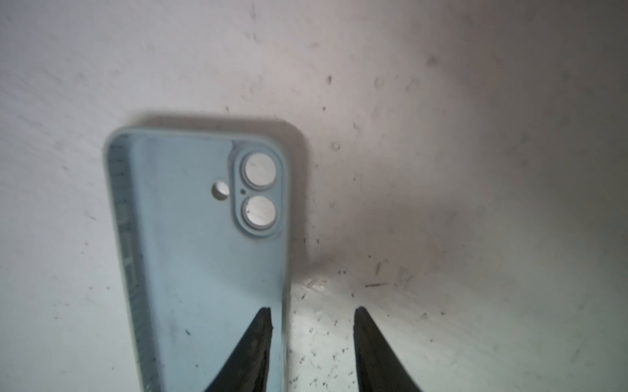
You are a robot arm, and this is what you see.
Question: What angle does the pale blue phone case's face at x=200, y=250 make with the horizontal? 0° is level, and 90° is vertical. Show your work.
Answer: Normal (right, down, forward): x=0.02, y=0.26, z=-0.97
Up: x=0.01, y=0.26, z=-0.97
Result: 0°.

